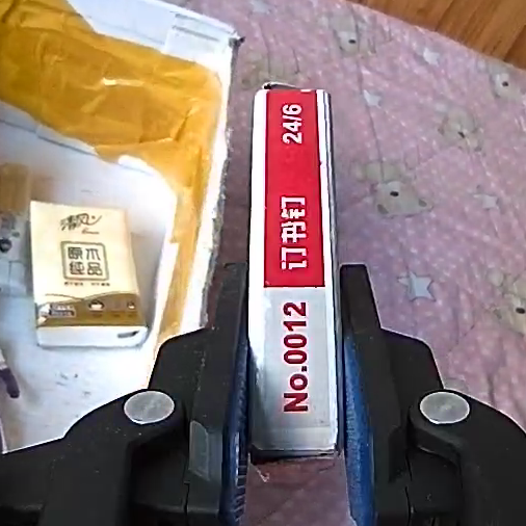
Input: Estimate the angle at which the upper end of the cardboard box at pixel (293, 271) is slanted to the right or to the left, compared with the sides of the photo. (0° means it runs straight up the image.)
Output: 0 degrees.
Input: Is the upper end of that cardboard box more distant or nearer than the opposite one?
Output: More distant.
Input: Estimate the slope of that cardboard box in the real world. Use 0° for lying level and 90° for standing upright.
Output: 16 degrees.
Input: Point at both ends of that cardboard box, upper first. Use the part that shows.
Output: (292, 86) and (294, 455)
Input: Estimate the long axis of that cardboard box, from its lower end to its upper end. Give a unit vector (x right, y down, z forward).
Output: [0.01, -0.95, 0.32]
